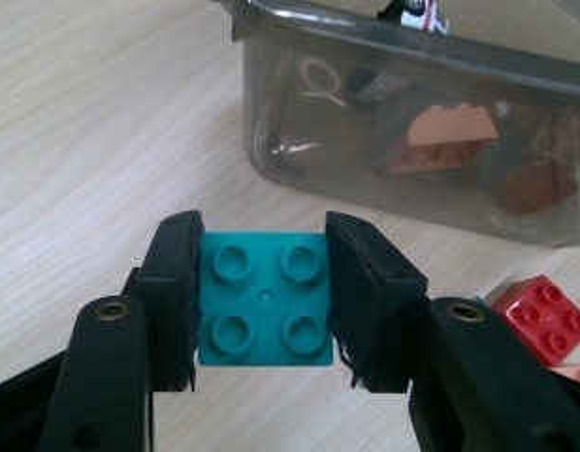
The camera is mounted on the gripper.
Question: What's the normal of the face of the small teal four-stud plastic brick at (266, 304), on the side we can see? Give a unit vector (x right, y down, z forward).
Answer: x=0.15, y=-0.20, z=-0.97

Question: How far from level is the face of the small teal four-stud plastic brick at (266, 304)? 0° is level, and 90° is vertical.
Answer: 9°.

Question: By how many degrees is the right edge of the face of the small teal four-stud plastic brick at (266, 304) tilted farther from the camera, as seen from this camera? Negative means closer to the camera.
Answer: 6

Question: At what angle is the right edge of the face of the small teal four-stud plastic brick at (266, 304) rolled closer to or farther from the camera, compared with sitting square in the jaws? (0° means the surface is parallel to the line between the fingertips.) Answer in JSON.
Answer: {"direction": "none", "degrees": 0}

